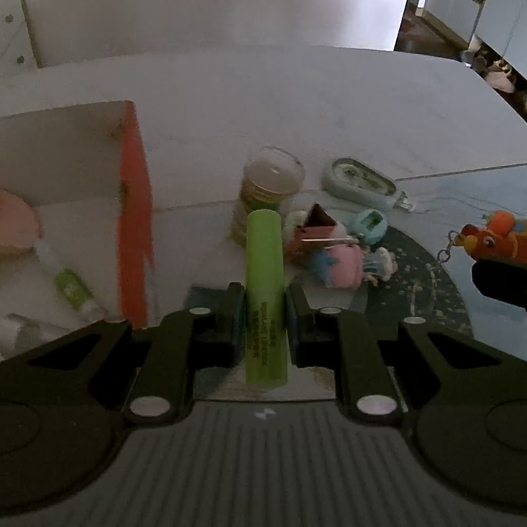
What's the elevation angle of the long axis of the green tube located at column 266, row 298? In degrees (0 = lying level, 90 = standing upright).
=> 1 degree
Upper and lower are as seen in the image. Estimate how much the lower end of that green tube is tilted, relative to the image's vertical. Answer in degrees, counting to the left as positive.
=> -2
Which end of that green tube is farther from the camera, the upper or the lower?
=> Upper
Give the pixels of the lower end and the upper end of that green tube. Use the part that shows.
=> column 269, row 387 and column 263, row 209
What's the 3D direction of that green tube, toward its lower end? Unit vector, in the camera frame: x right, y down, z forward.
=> x=0.02, y=0.85, z=-0.53
